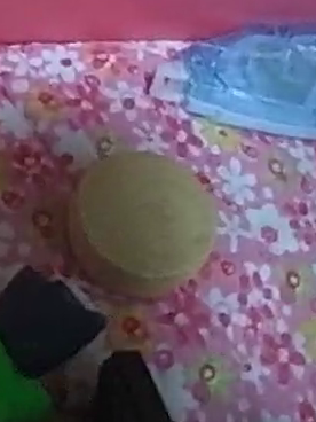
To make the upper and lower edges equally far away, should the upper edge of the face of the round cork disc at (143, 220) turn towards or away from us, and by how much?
Turn it 29 degrees towards us.
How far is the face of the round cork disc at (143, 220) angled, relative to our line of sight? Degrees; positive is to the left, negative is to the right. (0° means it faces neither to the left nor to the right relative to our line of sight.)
-22
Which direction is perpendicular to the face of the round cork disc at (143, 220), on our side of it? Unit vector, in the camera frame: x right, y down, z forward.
x=0.35, y=-0.46, z=-0.81
